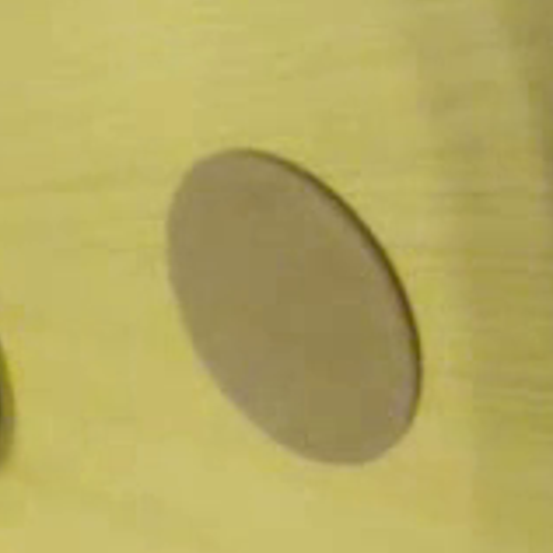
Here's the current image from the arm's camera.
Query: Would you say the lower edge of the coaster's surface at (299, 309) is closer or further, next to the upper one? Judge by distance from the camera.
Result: Further.
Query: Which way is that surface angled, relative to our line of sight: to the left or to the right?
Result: Left.
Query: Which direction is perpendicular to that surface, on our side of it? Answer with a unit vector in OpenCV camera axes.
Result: [-0.71, 0.40, -0.58]
